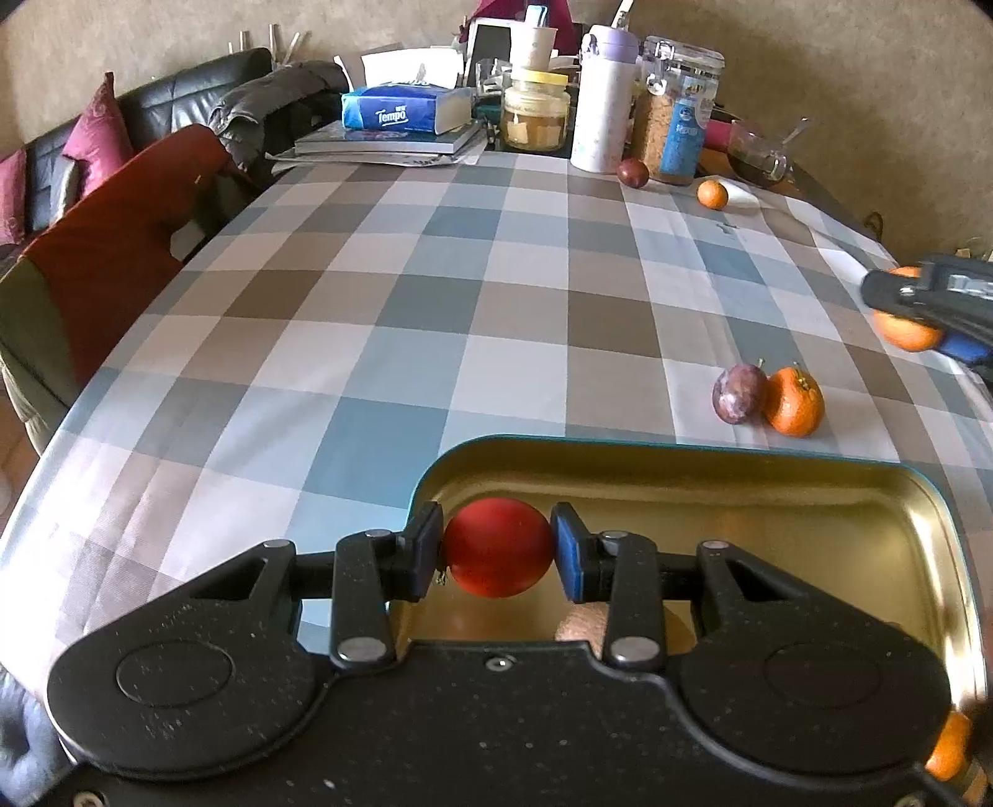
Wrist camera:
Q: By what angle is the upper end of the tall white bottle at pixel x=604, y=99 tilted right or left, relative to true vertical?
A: left by 2°
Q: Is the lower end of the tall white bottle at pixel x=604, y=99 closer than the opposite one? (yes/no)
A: no
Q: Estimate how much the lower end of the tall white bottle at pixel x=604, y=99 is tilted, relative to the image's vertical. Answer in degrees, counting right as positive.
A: -6
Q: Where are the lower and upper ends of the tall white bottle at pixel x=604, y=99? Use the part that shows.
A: x=596, y=173 and x=611, y=25
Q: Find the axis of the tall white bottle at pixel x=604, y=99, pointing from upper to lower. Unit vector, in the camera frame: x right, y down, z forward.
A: [-0.01, 0.68, 0.73]
